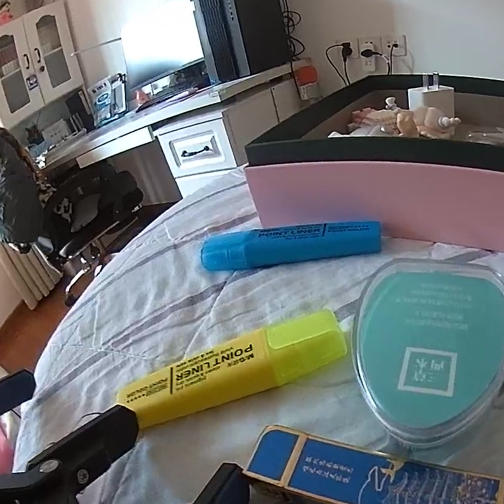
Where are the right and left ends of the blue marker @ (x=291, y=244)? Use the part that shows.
(x=381, y=236) and (x=201, y=257)
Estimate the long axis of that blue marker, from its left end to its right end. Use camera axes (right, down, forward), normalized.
x=0.95, y=-0.11, z=-0.30
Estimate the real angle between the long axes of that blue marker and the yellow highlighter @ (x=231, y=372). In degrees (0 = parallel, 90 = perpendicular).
18°
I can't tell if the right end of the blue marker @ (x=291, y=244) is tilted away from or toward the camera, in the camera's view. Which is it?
Toward the camera
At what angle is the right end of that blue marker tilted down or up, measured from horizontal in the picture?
7° up
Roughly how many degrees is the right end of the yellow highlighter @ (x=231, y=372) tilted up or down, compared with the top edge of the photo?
21° up
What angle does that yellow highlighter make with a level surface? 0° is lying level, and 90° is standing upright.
2°
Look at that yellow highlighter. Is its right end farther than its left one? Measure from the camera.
No
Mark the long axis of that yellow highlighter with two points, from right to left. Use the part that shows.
(x=342, y=330) and (x=122, y=416)
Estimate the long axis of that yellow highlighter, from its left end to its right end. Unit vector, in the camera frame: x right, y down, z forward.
x=0.94, y=-0.33, z=-0.09
